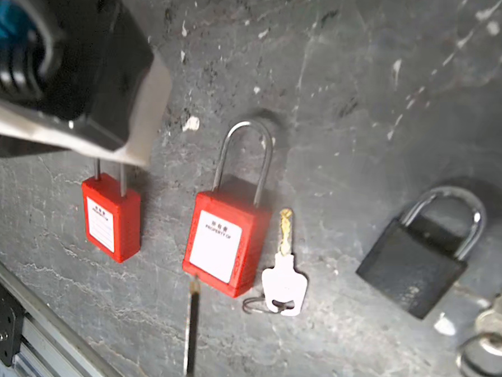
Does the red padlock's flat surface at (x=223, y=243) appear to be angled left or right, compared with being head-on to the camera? Left
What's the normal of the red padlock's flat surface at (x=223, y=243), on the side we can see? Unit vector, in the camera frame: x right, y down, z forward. [-0.46, 0.05, -0.89]
